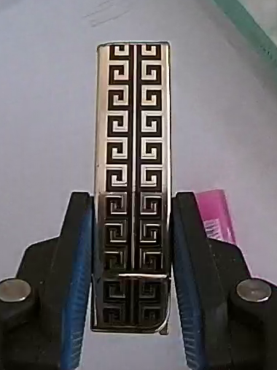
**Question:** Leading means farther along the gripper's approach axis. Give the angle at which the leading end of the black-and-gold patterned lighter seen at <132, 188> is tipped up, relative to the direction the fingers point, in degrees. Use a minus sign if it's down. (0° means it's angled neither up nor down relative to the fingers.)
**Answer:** 57

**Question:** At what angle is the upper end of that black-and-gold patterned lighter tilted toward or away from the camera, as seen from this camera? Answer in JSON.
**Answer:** {"direction": "away", "degrees": 6}

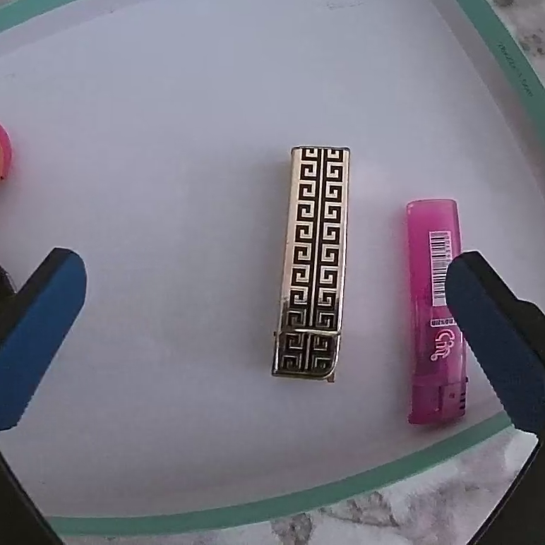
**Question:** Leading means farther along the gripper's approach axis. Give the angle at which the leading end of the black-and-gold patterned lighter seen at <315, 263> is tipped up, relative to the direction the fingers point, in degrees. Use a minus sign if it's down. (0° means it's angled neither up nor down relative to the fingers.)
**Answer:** 49

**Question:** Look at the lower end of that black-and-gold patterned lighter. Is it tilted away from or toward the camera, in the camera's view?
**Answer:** Toward.

